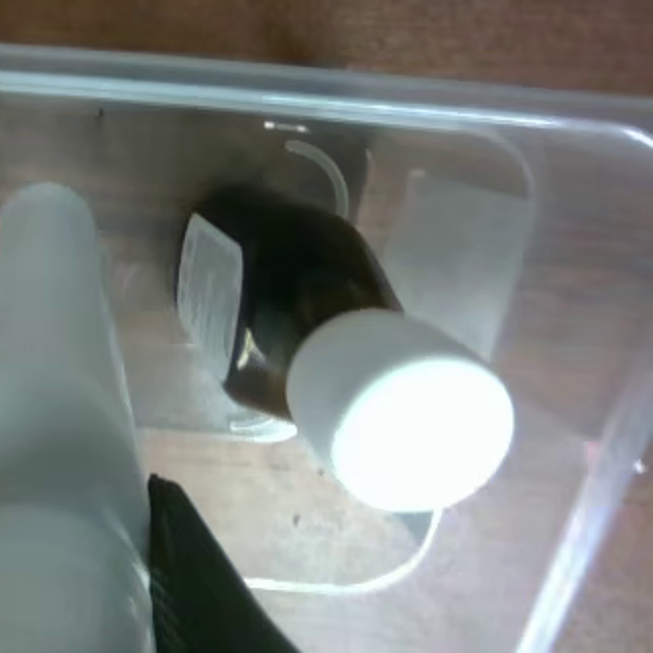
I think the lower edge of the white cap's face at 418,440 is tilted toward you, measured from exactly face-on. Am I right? No.
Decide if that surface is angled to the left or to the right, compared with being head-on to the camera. Right.
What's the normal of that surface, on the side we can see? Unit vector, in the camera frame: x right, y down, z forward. x=0.36, y=0.36, z=-0.86
